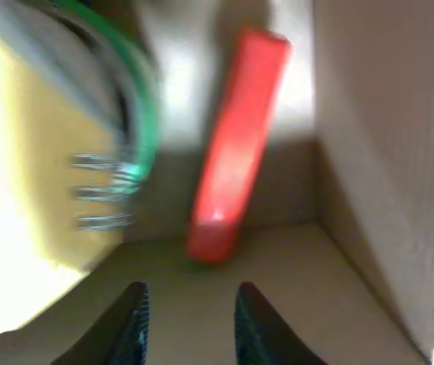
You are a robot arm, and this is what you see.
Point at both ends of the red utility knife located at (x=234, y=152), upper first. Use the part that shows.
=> (x=264, y=32) and (x=206, y=263)
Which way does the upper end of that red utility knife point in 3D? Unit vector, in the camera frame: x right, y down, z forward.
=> x=0.23, y=-0.94, z=-0.25
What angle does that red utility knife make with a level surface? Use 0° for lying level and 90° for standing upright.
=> 4 deg.
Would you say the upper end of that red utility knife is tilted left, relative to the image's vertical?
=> No.
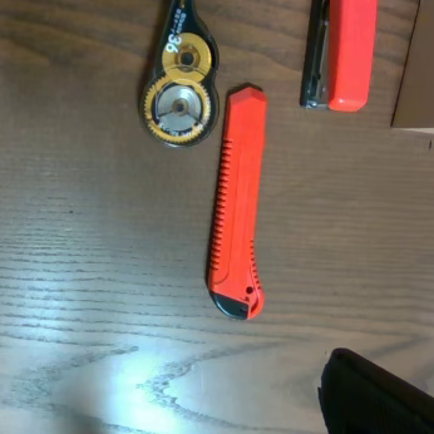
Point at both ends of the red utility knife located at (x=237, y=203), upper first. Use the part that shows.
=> (x=244, y=86) and (x=230, y=317)
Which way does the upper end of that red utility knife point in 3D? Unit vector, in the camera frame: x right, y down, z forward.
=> x=0.05, y=-0.99, z=-0.13
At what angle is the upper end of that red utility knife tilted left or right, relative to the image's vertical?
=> 3 deg right.
